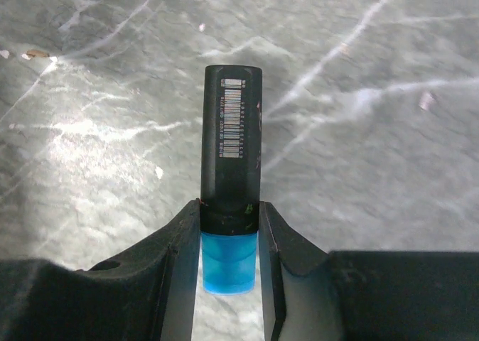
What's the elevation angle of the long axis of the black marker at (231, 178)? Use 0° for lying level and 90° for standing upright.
10°
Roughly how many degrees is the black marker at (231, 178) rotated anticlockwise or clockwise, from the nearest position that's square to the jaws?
3° clockwise
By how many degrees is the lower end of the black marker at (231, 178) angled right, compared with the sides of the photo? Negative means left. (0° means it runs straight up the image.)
-2
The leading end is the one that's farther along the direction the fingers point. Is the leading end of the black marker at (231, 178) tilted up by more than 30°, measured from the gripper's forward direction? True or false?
true
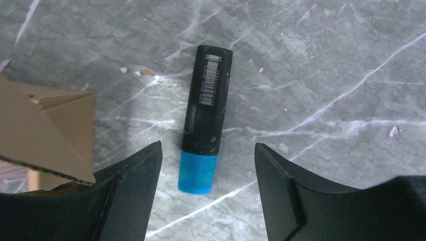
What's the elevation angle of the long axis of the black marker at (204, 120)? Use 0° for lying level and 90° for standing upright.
3°
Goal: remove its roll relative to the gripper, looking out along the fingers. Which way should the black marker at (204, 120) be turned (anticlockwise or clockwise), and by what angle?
turn it 10° anticlockwise
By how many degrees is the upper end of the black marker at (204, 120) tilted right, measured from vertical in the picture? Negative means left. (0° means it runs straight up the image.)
7
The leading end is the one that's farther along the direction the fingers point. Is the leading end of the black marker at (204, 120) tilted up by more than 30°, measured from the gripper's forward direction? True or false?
true
